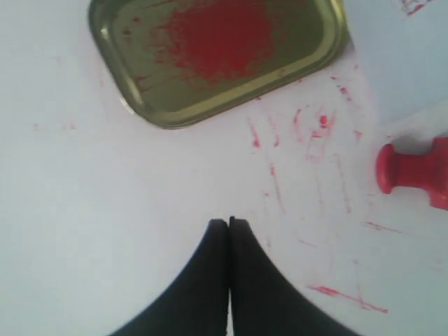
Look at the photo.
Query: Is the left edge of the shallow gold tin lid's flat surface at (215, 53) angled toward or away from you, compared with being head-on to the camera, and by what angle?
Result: Toward me by 7 degrees.
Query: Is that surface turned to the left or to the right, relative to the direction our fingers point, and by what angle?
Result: To the right by 8 degrees.
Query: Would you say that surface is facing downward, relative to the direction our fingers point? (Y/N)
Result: N
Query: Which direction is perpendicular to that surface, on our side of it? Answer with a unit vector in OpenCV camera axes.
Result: x=0.14, y=0.03, z=-0.99
